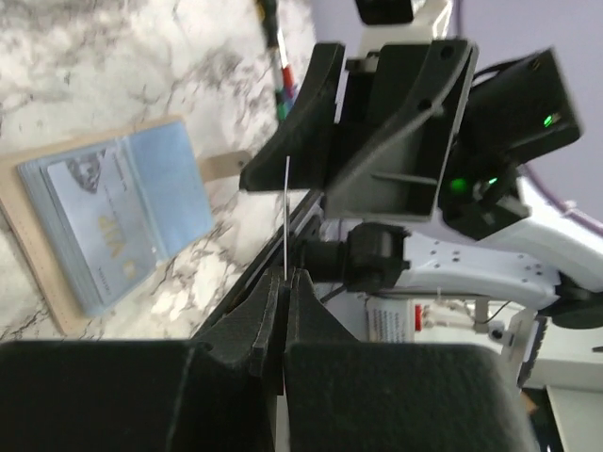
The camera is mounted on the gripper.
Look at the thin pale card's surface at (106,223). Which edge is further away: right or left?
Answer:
Right.
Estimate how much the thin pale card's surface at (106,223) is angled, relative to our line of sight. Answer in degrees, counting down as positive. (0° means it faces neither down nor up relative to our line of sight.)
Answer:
-5
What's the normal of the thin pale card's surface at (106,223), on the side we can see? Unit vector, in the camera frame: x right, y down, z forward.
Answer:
x=0.96, y=-0.06, z=-0.29
